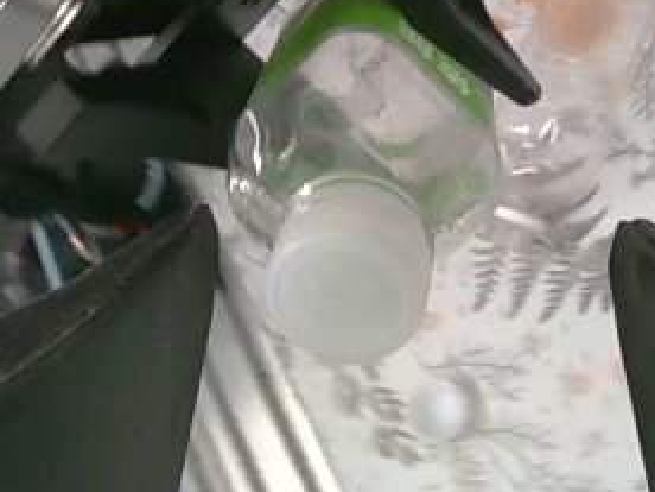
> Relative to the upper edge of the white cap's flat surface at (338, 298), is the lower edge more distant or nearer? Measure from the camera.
More distant
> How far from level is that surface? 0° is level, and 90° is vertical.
49 deg
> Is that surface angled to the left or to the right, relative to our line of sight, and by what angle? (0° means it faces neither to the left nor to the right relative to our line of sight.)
5 deg left
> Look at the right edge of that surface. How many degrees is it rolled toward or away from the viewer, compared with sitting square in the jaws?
1 deg away
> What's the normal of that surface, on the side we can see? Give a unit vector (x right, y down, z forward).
[-0.08, 0.48, -0.87]
